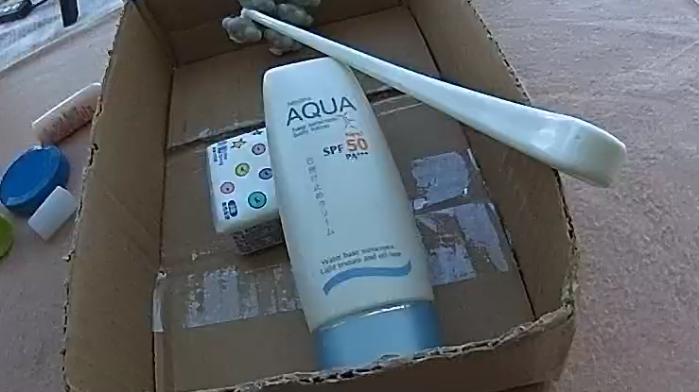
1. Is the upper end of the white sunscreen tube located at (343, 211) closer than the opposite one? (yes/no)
no
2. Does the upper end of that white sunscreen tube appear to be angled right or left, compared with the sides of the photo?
left
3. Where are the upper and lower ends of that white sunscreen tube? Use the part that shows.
(296, 61) and (387, 362)
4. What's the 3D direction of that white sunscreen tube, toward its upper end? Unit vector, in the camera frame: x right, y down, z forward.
[-0.27, -0.85, 0.45]
